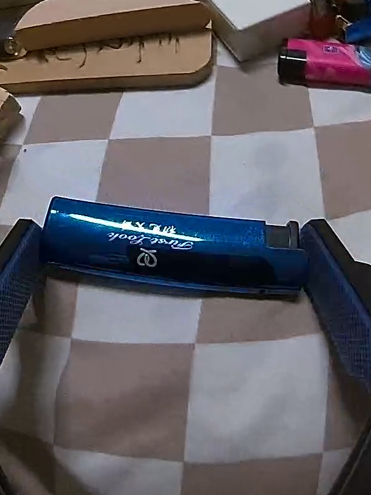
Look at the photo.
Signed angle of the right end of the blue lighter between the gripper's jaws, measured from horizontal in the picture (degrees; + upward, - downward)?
-8
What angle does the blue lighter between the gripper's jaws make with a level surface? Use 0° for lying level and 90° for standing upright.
6 degrees.
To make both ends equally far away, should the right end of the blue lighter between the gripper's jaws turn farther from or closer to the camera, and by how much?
Turn it 5 degrees farther from the camera.
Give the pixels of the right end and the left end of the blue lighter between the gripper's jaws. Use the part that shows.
(307, 265) and (41, 229)
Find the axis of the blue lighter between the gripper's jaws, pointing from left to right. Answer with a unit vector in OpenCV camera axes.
x=0.99, y=0.13, z=-0.05
